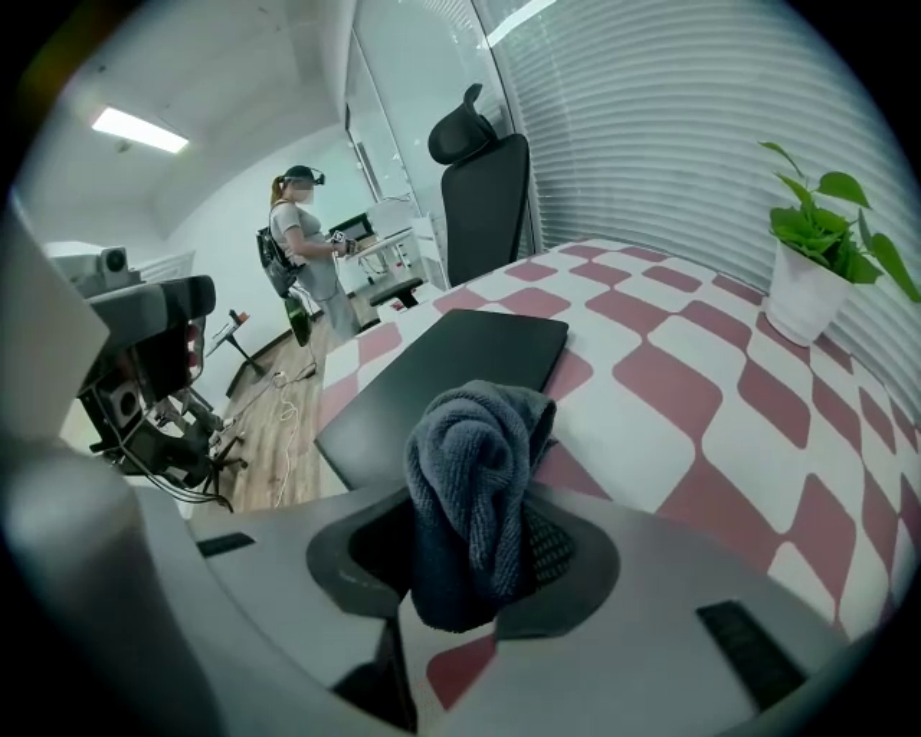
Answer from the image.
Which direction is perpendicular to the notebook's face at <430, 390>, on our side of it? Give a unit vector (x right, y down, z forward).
[-0.27, -0.70, -0.66]

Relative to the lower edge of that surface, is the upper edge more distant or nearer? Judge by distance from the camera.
More distant

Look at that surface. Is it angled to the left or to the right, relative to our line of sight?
Left

